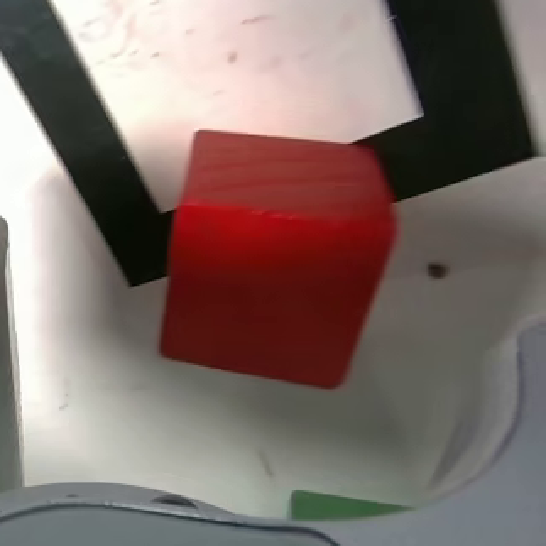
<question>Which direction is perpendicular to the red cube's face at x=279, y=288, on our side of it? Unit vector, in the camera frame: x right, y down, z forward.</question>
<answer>(0.00, 0.51, -0.86)</answer>
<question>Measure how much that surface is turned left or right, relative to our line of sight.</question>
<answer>0 degrees</answer>
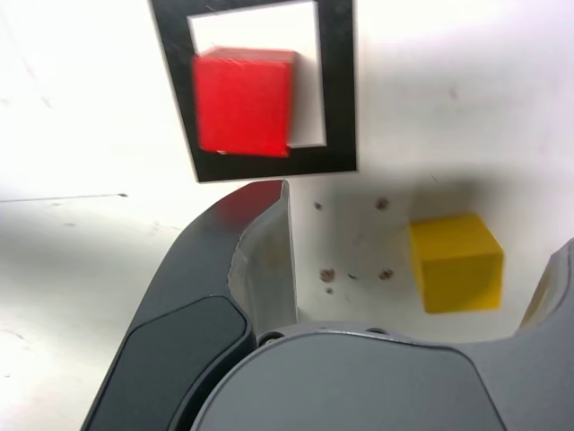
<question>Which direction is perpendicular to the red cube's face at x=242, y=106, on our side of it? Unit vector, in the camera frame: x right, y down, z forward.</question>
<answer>(-0.11, 0.51, -0.85)</answer>
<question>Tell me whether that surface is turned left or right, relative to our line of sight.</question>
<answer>left</answer>
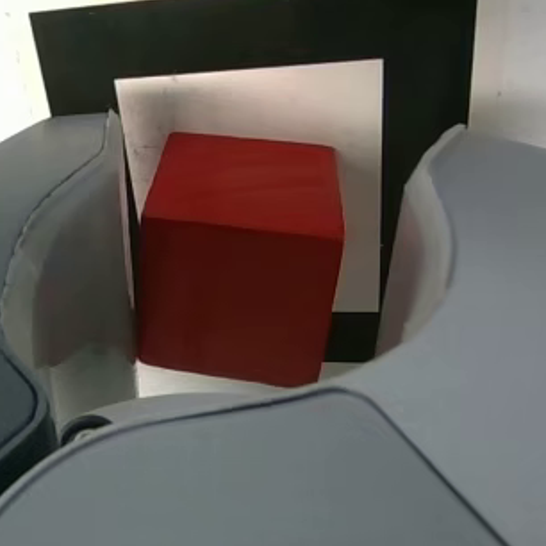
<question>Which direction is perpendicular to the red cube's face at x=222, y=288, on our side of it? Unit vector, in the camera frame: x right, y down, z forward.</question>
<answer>(-0.09, 0.50, -0.86)</answer>
